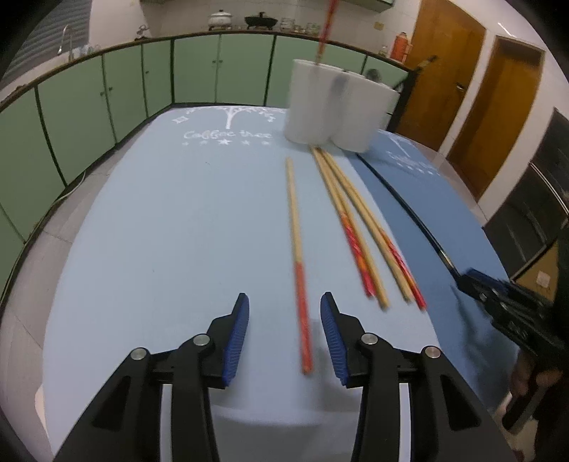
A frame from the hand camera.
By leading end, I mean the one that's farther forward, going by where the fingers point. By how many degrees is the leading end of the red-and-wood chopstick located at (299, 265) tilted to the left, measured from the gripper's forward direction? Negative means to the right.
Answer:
3
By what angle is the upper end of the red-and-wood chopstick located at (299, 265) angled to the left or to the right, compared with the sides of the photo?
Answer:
left by 5 deg
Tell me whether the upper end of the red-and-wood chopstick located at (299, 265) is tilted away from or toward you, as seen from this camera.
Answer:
away
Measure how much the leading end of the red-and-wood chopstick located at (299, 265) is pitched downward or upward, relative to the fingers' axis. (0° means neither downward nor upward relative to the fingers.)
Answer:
up by 36 deg
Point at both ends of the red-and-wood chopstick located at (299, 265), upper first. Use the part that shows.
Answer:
(288, 157) and (307, 373)
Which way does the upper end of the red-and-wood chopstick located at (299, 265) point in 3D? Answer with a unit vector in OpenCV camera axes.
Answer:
[-0.04, -0.75, 0.66]
